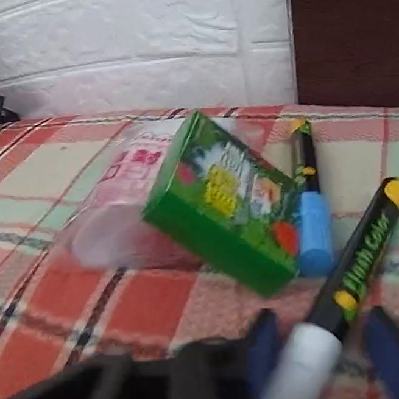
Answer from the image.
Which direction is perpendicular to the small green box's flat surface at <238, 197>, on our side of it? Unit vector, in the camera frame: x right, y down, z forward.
[0.54, -0.57, -0.62]
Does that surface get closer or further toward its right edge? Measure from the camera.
further
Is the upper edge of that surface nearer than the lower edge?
no
